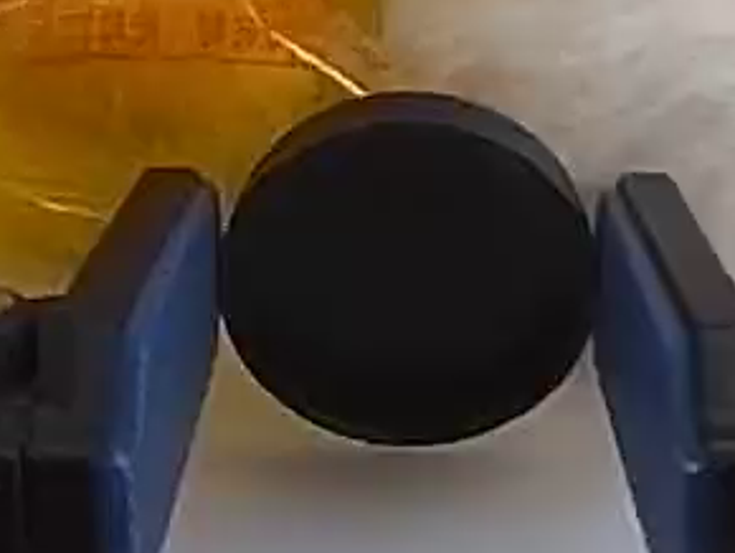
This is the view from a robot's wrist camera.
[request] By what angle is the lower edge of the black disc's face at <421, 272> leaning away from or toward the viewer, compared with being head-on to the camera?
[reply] 18° away
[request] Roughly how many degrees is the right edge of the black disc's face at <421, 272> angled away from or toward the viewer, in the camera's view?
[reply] 3° toward
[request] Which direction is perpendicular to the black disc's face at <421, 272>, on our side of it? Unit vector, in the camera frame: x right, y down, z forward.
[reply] x=-0.08, y=0.31, z=-0.95
